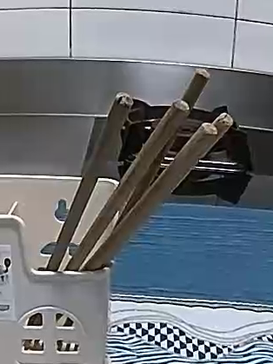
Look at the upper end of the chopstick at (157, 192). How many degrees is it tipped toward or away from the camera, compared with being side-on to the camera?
42° toward
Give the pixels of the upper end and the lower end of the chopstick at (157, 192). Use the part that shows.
(226, 113) and (88, 272)
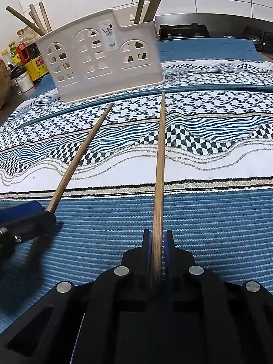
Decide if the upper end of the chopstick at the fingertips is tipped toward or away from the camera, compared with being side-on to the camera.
Away
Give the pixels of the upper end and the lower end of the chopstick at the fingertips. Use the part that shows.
(162, 91) and (154, 291)
